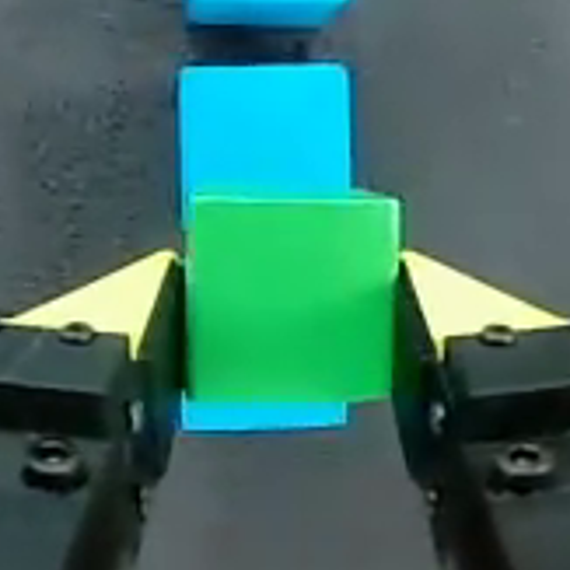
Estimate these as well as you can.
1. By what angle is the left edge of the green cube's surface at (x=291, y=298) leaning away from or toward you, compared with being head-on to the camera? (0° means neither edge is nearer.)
2° toward me
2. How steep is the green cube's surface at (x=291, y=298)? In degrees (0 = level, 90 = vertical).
6°
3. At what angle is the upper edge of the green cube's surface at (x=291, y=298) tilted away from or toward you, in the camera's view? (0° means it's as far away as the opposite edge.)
14° toward me
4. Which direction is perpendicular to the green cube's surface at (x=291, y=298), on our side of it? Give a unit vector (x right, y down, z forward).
[0.03, 0.22, -0.97]
